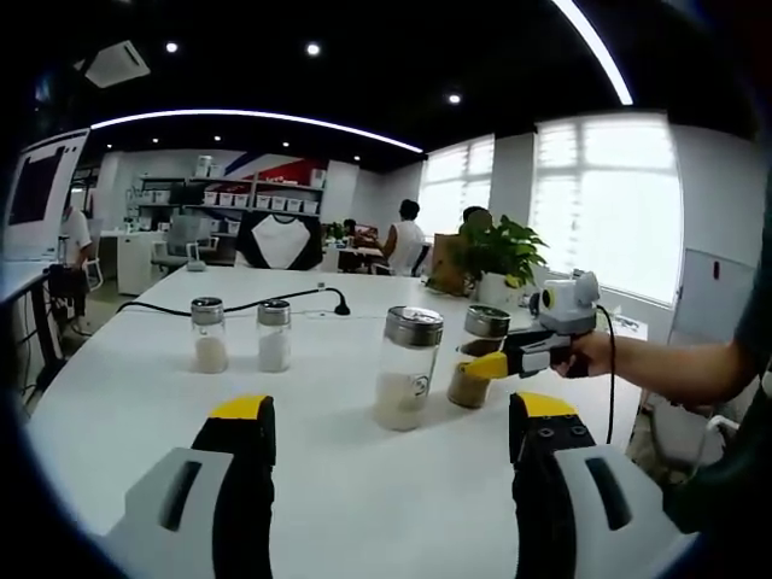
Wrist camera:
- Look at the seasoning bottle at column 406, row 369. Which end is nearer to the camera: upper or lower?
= the upper end
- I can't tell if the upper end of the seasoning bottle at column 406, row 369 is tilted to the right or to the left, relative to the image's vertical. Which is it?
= to the right
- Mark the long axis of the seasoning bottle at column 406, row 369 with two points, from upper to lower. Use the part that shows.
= column 418, row 308 and column 392, row 429
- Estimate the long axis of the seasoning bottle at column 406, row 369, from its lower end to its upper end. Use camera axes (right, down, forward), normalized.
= [0.16, -0.97, -0.17]
